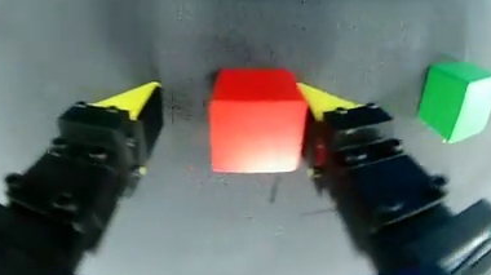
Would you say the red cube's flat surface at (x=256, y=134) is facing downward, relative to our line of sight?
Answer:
yep
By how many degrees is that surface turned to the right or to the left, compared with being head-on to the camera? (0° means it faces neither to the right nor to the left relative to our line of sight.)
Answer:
4 deg to the right
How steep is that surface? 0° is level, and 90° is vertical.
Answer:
1 deg
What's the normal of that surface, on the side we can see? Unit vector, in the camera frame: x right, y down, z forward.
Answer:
[0.01, 0.53, -0.85]
